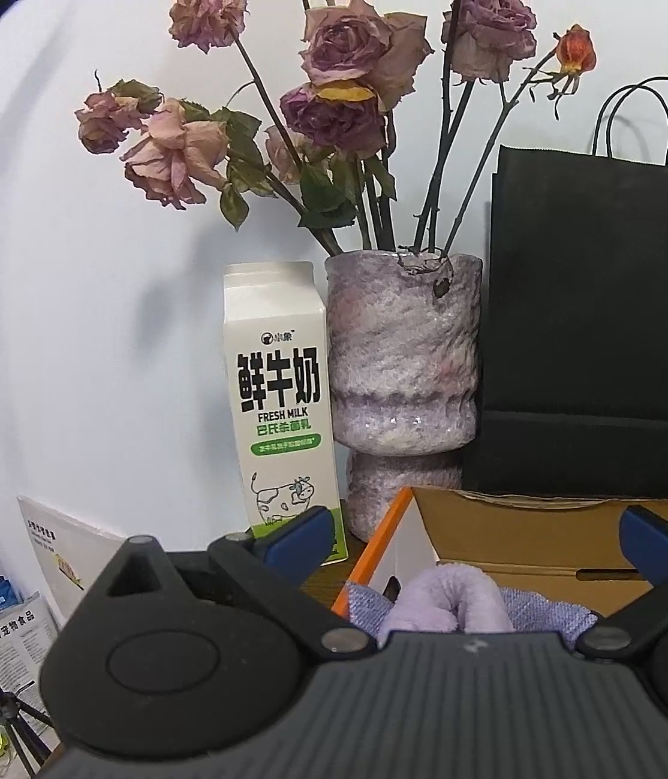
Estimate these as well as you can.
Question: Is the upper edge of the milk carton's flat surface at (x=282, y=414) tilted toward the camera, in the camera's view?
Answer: Yes

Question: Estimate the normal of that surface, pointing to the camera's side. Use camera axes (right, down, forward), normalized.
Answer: x=0.24, y=0.18, z=-0.95

